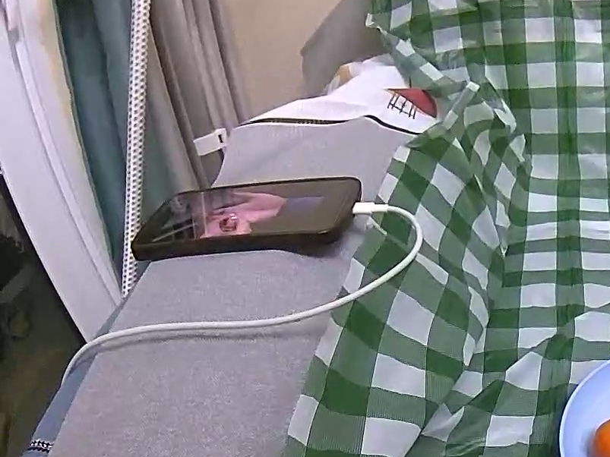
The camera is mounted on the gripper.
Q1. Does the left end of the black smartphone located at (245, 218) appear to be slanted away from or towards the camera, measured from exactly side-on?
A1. away from the camera

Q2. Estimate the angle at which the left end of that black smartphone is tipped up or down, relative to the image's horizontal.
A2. down by 7°

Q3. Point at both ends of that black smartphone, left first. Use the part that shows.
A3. (131, 235) and (361, 209)

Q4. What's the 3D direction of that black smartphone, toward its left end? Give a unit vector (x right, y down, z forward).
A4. x=-0.96, y=0.03, z=0.27

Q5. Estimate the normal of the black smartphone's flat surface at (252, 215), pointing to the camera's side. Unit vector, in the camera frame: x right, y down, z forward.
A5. x=-0.17, y=-0.85, z=-0.50

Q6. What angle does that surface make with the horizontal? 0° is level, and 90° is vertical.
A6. 9°

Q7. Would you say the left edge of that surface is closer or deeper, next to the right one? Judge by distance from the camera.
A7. deeper

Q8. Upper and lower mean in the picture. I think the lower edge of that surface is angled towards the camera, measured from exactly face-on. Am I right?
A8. yep

